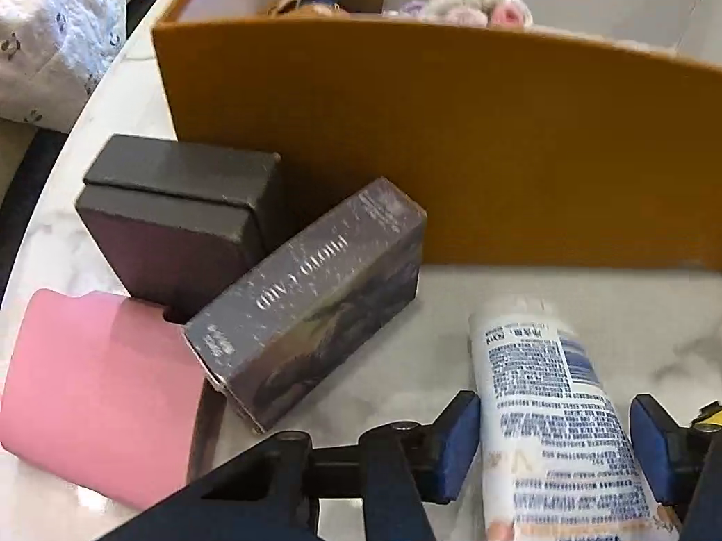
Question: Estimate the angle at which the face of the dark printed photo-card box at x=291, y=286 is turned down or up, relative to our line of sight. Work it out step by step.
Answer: Normal (right, down, forward): [0.02, -0.48, -0.88]
Result: up by 27 degrees

